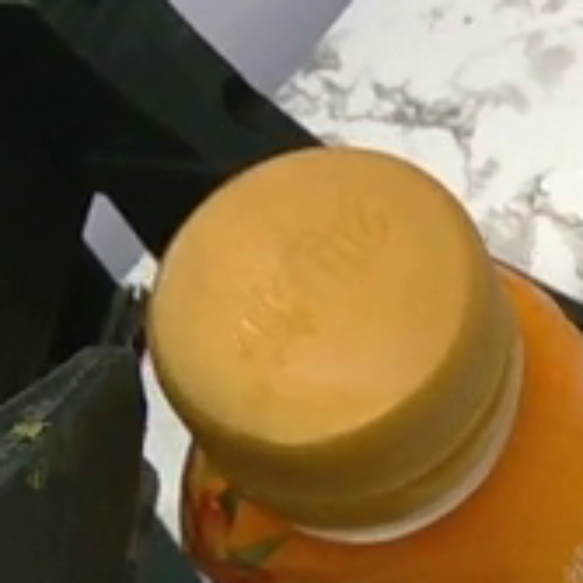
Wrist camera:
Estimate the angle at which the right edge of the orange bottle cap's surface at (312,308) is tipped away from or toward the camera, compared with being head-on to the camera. toward by 18°
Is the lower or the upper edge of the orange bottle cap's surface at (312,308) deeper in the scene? upper
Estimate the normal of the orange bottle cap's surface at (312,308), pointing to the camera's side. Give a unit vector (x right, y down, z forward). x=-0.30, y=-0.45, z=-0.84
